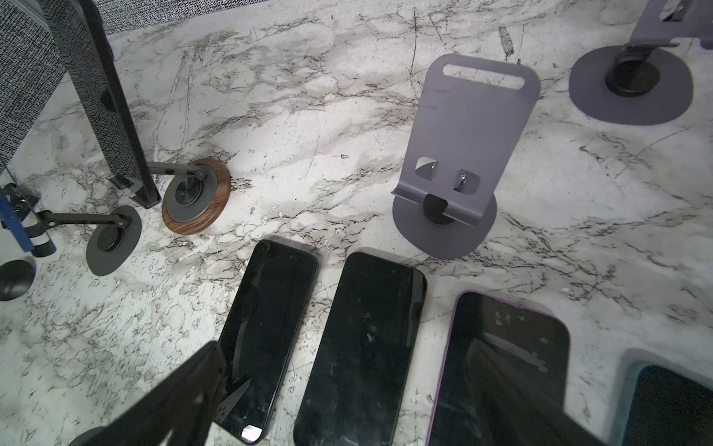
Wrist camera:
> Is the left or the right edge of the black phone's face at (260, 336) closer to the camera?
Right
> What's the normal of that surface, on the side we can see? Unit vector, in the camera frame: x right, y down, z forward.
[-0.21, -0.32, -0.92]
